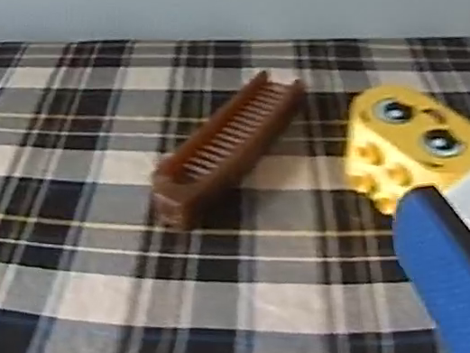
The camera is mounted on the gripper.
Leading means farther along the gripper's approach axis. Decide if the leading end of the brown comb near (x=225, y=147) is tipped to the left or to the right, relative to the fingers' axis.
To the right
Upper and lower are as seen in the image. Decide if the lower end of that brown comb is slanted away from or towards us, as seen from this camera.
Towards us
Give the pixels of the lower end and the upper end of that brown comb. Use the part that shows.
(x=155, y=218) and (x=293, y=74)
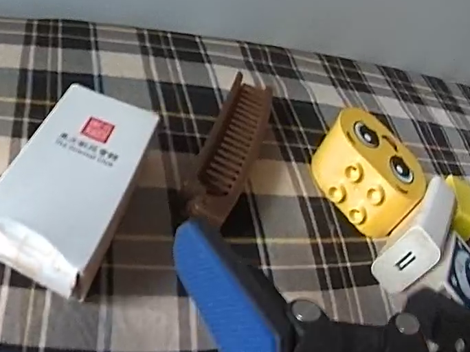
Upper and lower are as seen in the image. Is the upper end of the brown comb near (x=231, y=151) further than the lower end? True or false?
True
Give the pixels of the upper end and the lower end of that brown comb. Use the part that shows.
(x=257, y=80) and (x=200, y=221)
